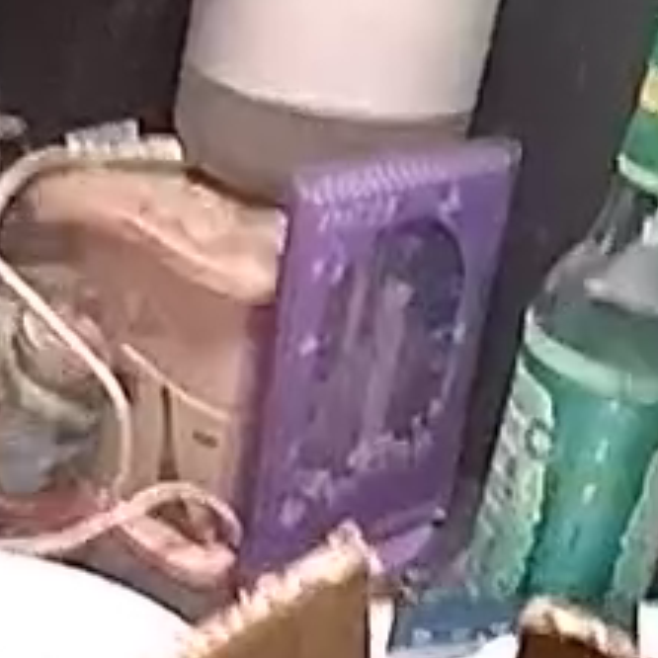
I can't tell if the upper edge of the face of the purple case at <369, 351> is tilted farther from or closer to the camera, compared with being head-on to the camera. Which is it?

closer

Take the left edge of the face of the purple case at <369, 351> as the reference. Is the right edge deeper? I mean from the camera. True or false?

true

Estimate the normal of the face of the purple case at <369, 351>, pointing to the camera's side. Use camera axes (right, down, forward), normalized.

x=0.69, y=0.37, z=-0.62

